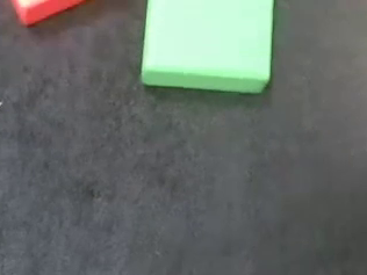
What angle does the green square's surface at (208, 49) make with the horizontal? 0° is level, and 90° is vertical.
3 degrees.
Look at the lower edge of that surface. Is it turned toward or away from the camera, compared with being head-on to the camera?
Toward.
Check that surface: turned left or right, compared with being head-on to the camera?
Right.
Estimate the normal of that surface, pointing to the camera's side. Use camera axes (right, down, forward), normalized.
x=0.22, y=-0.43, z=-0.87
